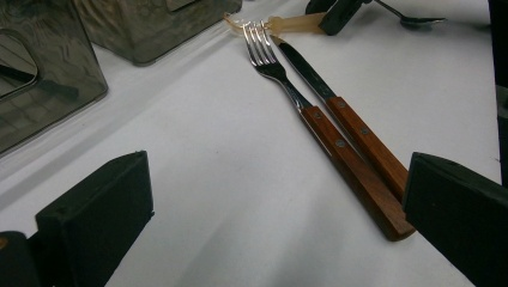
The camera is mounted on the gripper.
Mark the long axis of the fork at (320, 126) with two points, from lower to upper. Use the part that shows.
(408, 235) and (240, 28)
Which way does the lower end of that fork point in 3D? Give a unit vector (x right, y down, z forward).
(0.38, 0.70, -0.60)
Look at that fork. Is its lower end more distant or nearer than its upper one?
nearer
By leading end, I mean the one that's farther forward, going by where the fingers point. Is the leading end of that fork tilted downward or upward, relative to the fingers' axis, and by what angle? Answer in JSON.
{"direction": "up", "degrees": 31}
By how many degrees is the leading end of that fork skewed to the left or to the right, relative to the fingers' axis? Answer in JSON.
{"direction": "left", "degrees": 26}
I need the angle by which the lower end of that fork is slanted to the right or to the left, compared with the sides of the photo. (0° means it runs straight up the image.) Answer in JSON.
{"direction": "right", "degrees": 39}
